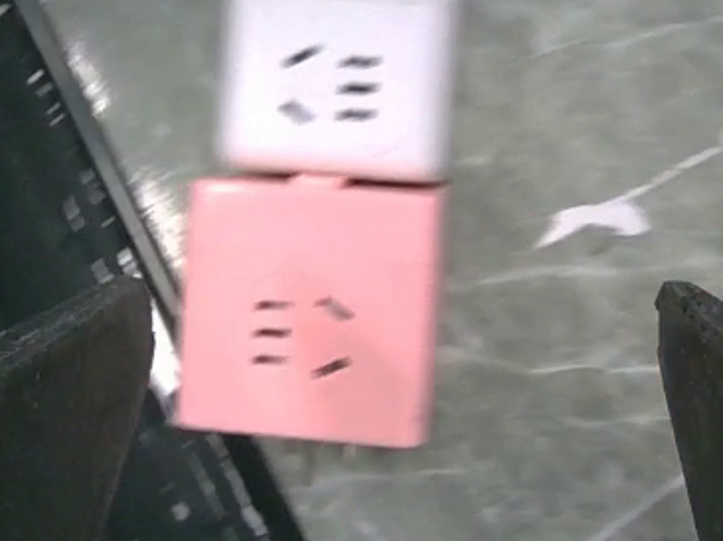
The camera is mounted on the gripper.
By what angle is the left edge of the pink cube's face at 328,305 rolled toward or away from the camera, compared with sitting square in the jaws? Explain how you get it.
Normal (right, down, forward): [-0.12, 0.10, -0.99]
Line between the fingertips: [1.00, 0.00, -0.09]
Result: 2° away from the camera
